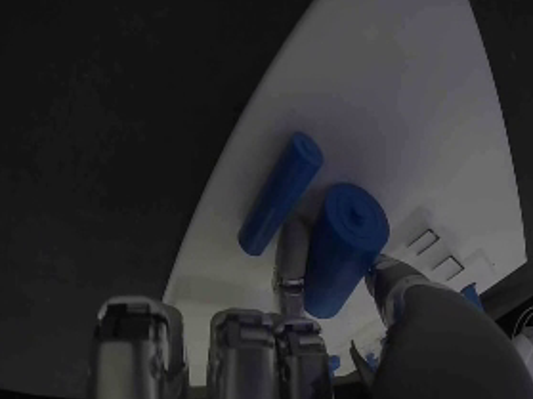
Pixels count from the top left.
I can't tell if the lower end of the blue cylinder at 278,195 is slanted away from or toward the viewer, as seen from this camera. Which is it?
Away.

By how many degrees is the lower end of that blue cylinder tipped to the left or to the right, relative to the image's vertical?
31° left.

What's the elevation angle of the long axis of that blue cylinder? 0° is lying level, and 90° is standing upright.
2°.

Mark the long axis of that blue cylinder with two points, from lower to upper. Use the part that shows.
246,252 and 313,141

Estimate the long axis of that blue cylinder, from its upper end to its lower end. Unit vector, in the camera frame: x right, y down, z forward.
x=-0.46, y=0.65, z=0.61

